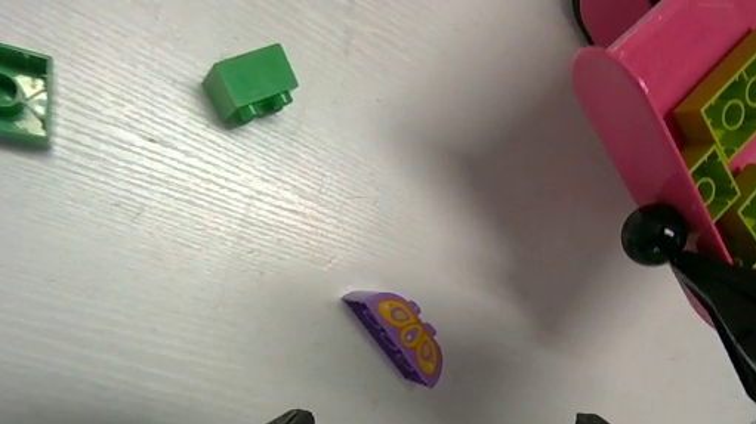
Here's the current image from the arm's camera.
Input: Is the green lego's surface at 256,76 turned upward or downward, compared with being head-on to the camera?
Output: upward
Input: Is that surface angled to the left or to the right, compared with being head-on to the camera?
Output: to the right
